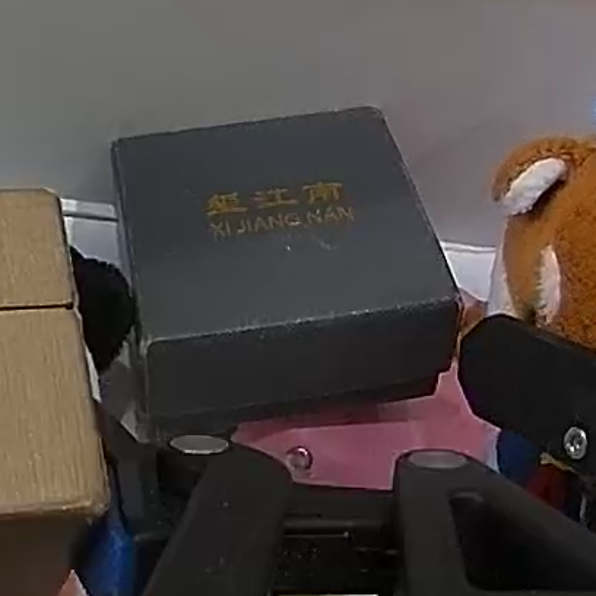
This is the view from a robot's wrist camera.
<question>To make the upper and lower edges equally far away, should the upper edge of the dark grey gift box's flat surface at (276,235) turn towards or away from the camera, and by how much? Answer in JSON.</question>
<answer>{"turn": "towards", "degrees": 43}</answer>
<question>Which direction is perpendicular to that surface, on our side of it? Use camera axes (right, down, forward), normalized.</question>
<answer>[0.08, -0.64, -0.76]</answer>
